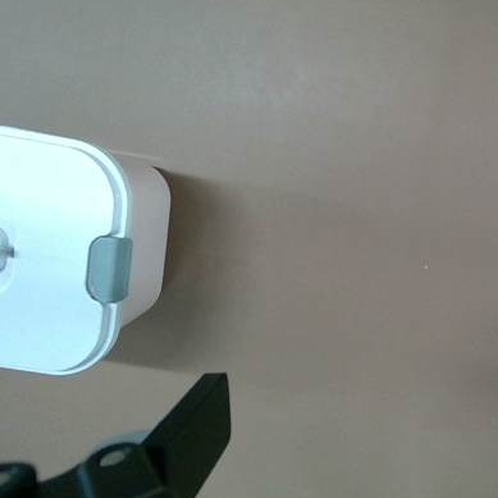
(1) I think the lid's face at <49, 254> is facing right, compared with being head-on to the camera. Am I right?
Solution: nope
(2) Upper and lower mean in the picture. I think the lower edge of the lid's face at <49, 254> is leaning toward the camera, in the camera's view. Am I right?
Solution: nope
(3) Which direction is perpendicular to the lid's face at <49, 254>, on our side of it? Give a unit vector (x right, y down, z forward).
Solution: x=-0.30, y=0.17, z=-0.94
